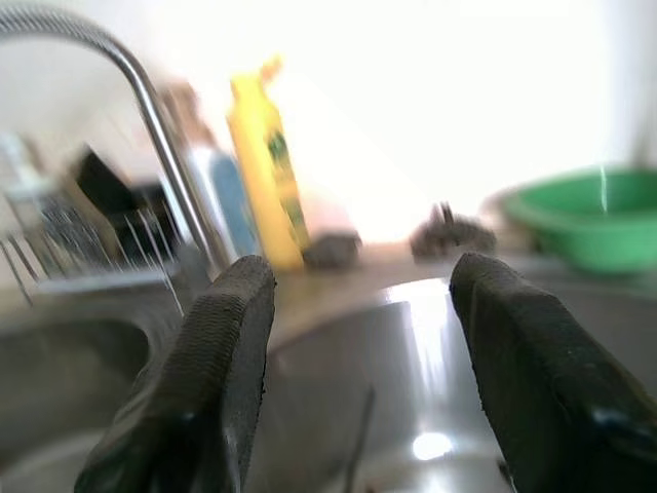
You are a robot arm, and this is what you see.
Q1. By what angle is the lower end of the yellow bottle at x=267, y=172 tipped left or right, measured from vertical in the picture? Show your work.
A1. Ends: lower x=293, y=269; upper x=238, y=66
Result: 15° right

